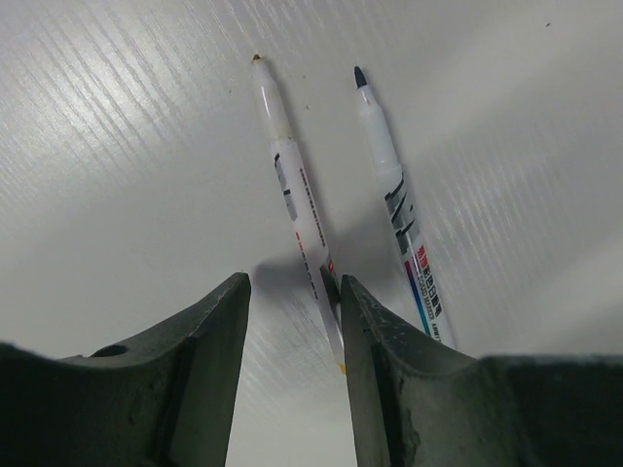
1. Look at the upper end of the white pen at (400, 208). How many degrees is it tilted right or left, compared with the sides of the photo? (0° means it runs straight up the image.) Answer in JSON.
{"direction": "left", "degrees": 17}
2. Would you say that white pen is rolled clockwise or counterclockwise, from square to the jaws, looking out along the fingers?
Counterclockwise.
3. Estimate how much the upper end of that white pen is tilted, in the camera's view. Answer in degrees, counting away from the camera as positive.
-14
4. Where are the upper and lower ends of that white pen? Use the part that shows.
(356, 66) and (442, 350)
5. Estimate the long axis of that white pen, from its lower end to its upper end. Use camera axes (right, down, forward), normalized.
[-0.33, -0.92, -0.21]
